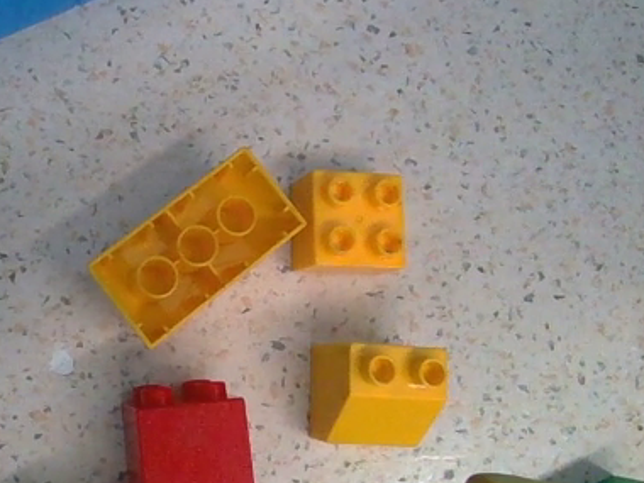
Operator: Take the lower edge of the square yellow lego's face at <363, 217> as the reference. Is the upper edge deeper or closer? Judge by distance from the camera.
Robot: deeper
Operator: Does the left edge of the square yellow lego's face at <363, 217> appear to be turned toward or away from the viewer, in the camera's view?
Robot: toward
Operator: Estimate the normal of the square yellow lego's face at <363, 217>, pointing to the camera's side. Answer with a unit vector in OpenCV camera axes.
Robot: (0.40, -0.18, -0.90)
